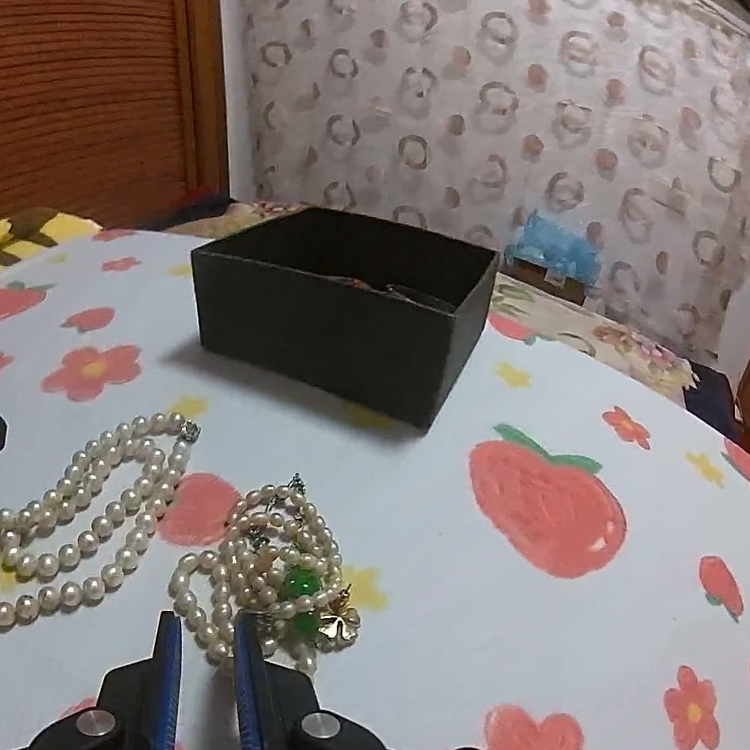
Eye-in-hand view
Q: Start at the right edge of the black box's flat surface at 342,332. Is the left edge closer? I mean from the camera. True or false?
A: False
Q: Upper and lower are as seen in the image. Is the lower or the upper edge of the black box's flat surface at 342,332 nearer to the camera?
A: The upper edge
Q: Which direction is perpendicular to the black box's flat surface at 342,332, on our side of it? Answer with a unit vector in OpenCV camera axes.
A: (-0.38, 0.45, -0.81)
